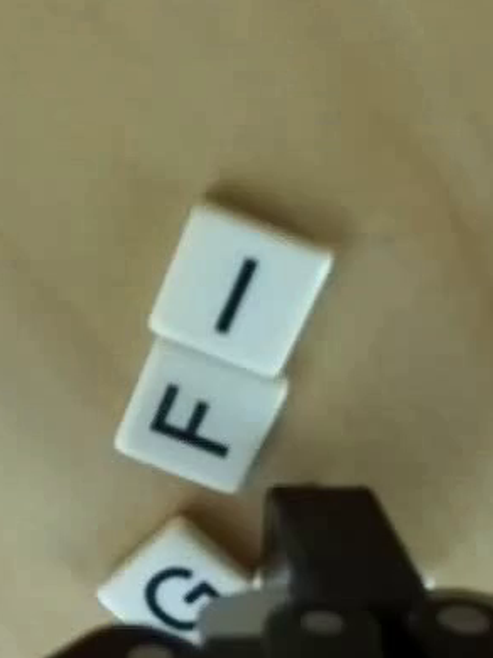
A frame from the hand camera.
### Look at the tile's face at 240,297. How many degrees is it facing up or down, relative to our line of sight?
21° down

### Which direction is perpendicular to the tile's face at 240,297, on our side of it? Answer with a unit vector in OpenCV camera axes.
(-0.06, 0.39, -0.92)

